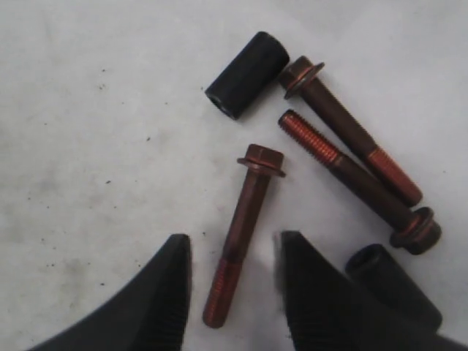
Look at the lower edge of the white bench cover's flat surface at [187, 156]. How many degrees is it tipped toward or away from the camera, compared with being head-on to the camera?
toward the camera by 5 degrees
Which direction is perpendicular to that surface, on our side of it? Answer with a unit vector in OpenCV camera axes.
[-0.02, -0.04, -1.00]
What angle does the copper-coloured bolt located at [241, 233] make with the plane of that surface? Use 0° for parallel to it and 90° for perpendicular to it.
4 degrees
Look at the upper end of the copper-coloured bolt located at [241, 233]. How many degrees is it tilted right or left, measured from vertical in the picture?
right by 18 degrees
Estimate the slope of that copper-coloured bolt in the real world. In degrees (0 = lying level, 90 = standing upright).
5 degrees
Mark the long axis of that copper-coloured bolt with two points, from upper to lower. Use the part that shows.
[268, 148] and [211, 327]
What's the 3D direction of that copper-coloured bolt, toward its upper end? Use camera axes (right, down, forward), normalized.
[0.30, -0.95, -0.05]
